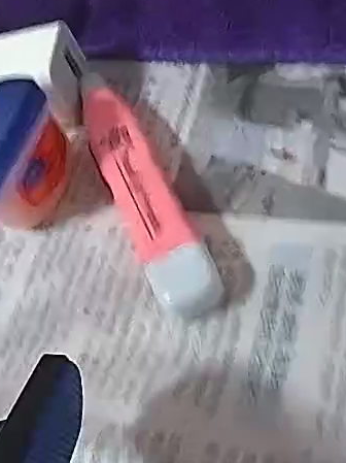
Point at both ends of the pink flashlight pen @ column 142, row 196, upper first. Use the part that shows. column 85, row 76 and column 201, row 315
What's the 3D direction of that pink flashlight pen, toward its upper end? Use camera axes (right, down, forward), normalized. x=-0.38, y=-0.74, z=0.56
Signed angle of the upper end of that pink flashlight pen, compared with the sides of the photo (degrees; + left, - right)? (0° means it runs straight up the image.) 26
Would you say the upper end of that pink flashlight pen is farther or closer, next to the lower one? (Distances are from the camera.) farther
